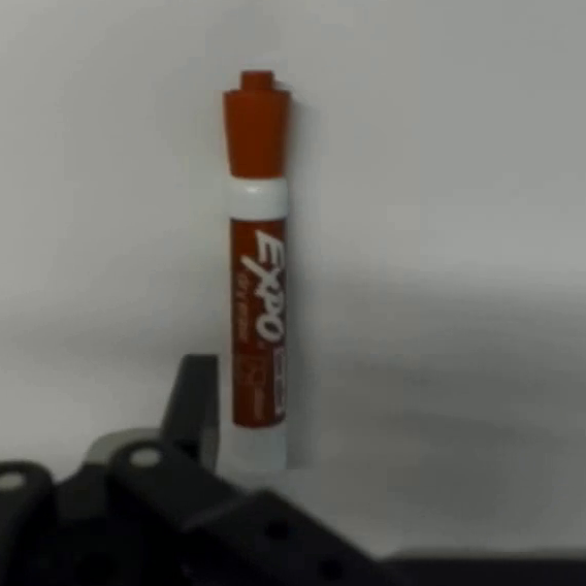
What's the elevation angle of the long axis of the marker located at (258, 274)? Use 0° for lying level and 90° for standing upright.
5 deg

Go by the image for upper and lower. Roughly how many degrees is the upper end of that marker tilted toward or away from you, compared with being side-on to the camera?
13 deg toward

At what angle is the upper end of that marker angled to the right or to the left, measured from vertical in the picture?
0 deg

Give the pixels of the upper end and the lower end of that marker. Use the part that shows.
(258, 71) and (259, 473)

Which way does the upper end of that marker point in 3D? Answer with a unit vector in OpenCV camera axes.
[0.01, -0.97, -0.23]

